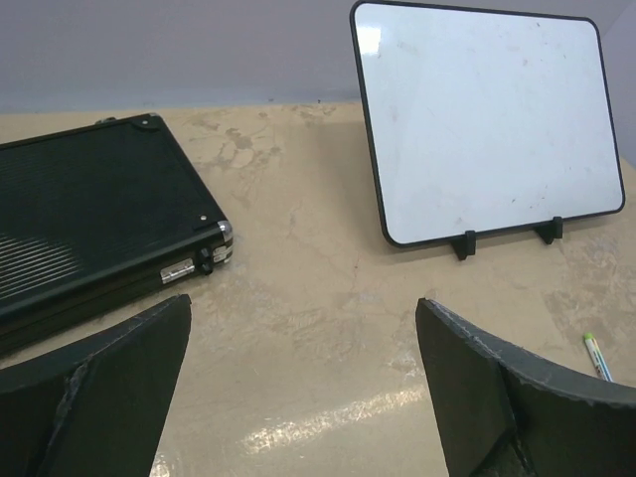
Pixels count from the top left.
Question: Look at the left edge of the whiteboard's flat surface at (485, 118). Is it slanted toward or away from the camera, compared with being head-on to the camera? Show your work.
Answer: Normal (right, down, forward): x=0.31, y=-0.06, z=-0.95
Result: toward

